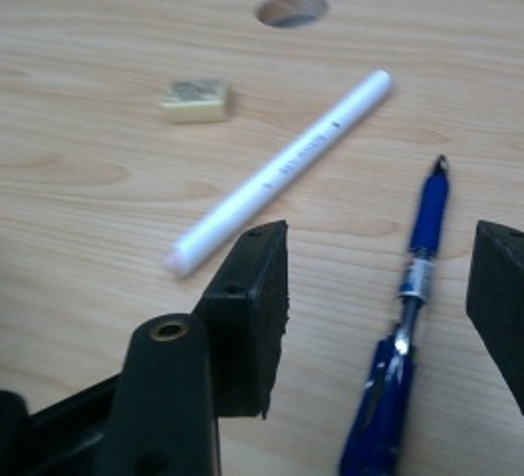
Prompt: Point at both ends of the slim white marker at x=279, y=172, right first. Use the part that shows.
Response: x=390, y=76 and x=168, y=269

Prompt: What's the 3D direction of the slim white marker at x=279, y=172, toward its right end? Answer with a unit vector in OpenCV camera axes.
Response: x=0.69, y=-0.66, z=0.31

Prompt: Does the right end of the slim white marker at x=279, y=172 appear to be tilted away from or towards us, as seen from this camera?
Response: Away from us.

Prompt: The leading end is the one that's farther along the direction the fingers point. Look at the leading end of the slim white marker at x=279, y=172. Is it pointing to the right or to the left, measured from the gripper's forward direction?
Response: To the right.

